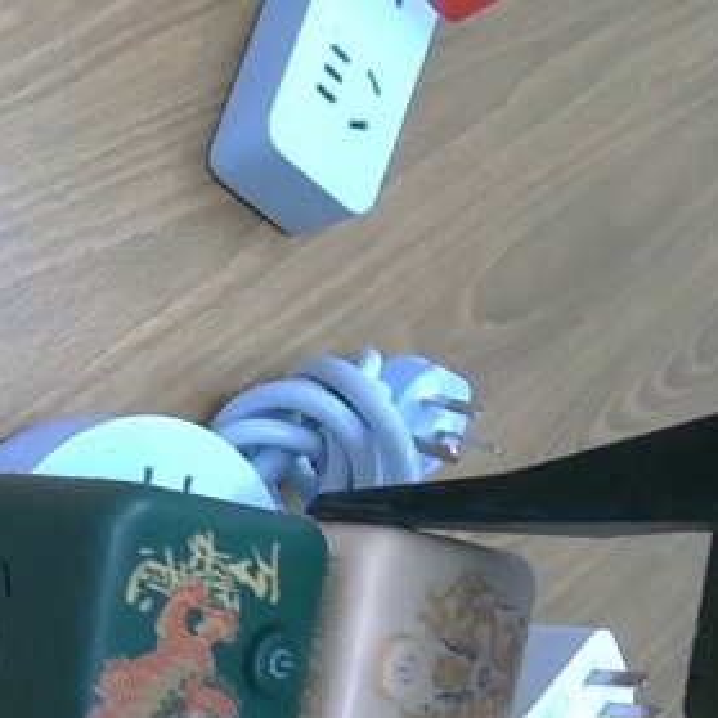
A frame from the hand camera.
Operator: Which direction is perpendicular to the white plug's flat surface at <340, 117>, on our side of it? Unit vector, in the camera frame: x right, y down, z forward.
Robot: (0.74, -0.13, -0.66)
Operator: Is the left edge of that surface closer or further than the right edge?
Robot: closer
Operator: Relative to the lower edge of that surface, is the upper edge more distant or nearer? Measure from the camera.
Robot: more distant
